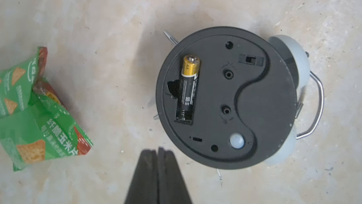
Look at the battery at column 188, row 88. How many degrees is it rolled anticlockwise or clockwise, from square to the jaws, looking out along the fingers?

6 degrees clockwise

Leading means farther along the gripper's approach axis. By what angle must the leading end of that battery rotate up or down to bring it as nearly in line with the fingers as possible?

Turn it 74 degrees down

